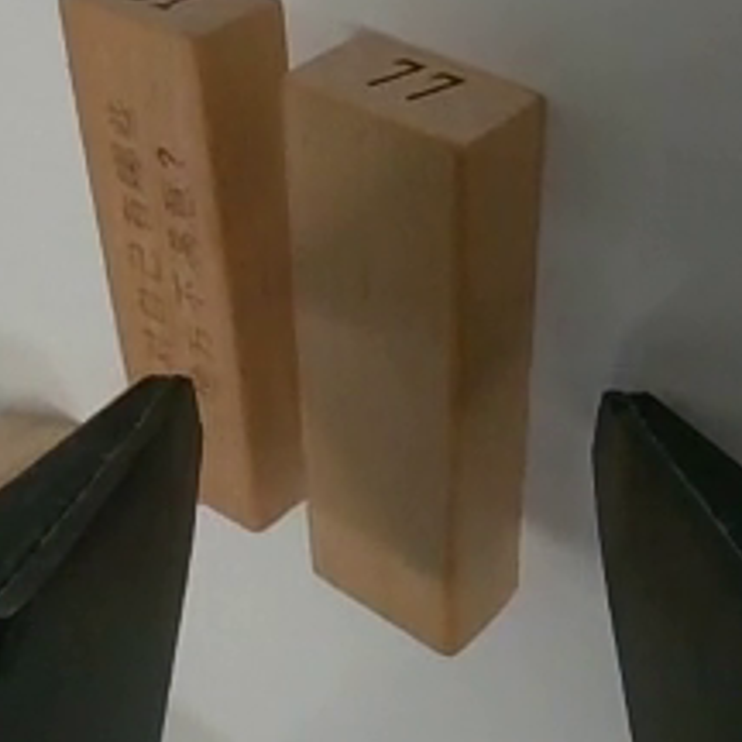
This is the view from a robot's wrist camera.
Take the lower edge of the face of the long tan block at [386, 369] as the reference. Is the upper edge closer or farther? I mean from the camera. closer
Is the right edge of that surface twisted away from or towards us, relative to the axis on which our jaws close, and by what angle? 41 degrees towards
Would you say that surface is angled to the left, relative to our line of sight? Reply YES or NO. YES
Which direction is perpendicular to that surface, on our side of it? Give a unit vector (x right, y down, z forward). [-0.67, 0.49, -0.56]
